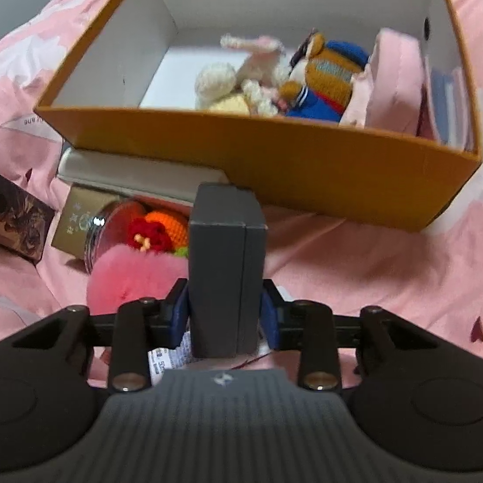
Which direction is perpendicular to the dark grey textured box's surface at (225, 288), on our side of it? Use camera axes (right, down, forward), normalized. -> x=0.06, y=0.26, z=-0.96
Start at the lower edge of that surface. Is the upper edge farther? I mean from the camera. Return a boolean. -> false
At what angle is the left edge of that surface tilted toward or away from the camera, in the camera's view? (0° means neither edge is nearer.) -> 1° toward the camera
